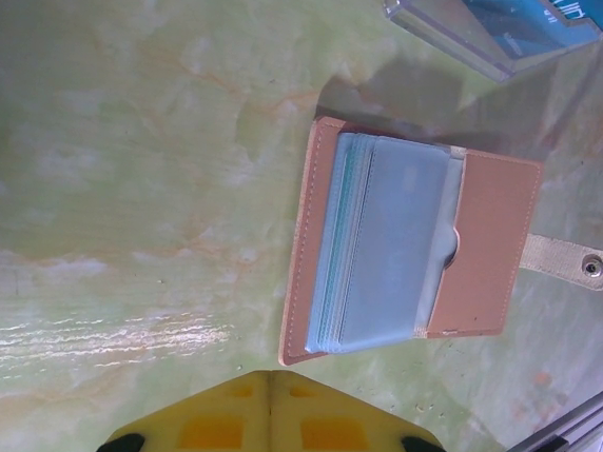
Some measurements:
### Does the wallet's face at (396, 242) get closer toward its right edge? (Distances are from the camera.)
Nope.

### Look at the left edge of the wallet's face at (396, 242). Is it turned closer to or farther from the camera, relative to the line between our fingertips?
Closer to the camera.

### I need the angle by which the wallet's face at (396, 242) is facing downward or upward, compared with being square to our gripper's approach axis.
14° upward.

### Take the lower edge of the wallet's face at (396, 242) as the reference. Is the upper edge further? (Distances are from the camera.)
Nope.

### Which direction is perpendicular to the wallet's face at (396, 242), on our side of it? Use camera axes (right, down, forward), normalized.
(0.61, 0.20, -0.76)

